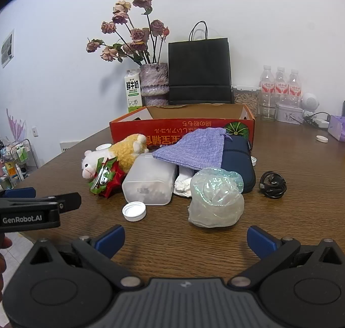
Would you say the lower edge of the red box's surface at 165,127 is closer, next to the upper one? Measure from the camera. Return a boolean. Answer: false
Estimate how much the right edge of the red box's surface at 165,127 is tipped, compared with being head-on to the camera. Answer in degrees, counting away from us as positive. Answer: -18
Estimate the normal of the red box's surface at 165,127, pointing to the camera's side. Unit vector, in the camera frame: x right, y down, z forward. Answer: x=-0.26, y=0.46, z=-0.85
